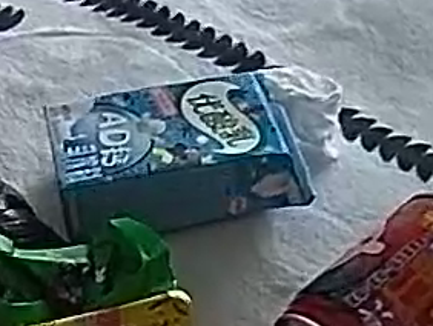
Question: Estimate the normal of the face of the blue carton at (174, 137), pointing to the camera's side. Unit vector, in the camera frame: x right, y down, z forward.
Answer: x=0.02, y=-0.75, z=-0.66

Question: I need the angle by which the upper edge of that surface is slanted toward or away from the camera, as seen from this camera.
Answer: Away from the camera by 50°

